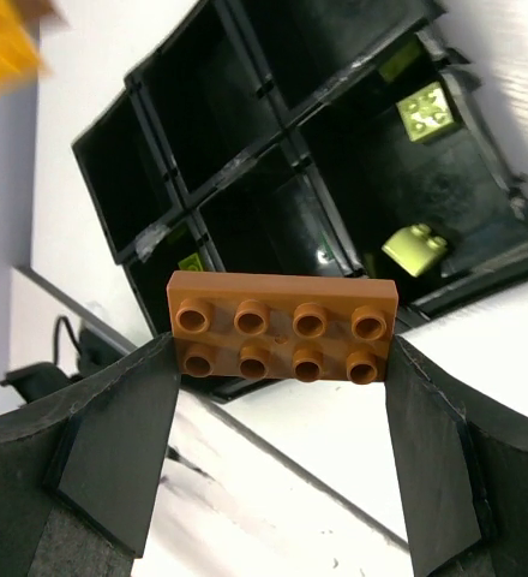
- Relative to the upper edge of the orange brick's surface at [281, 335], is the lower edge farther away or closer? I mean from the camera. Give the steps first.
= Normal (right, down, forward): x=-0.09, y=0.50, z=-0.86
Result: farther away
